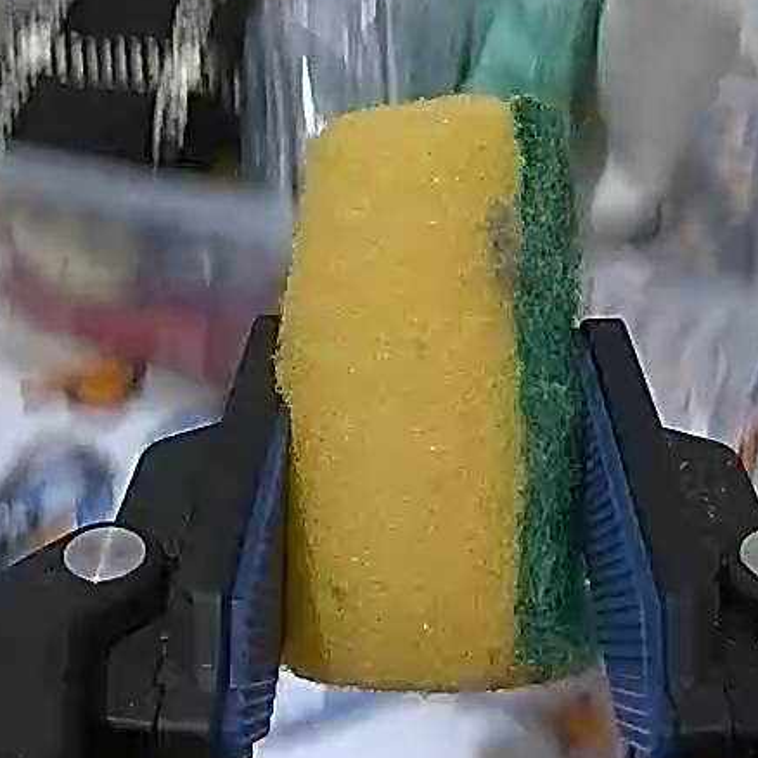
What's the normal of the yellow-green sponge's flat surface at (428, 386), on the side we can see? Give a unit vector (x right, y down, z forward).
[-0.25, -0.23, -0.94]
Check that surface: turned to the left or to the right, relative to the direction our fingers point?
Left.
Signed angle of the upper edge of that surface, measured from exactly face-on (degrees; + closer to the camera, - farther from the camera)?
-13
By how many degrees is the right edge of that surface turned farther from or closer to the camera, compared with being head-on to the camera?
13° closer.
